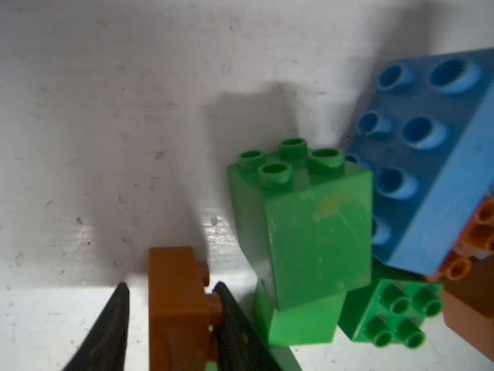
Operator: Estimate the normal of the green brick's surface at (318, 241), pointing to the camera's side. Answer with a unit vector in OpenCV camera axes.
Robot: x=0.38, y=0.35, z=-0.86
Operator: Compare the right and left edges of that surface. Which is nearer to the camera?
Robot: the left edge
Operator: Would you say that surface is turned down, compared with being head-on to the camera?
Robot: yes
